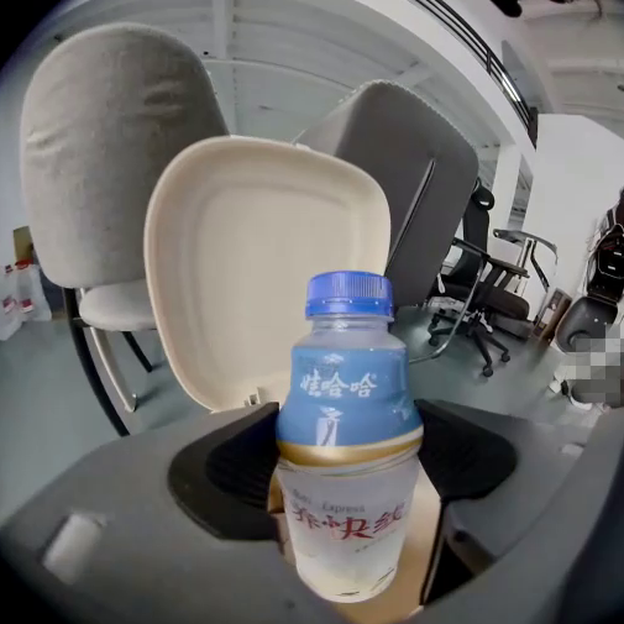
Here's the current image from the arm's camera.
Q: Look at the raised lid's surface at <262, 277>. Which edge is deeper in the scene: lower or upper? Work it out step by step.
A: Normal (right, down, forward): [0.37, 0.43, -0.83]
Result: Lower
